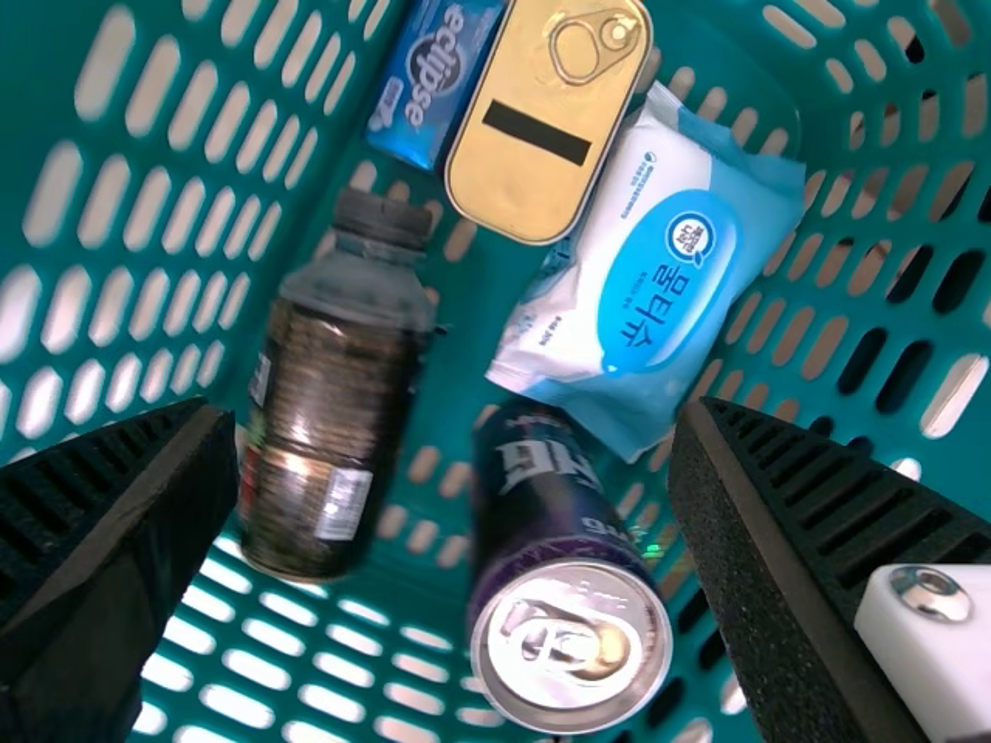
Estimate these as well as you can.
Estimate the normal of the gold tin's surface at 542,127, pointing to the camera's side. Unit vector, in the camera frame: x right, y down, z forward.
(0.03, 0.22, -0.97)
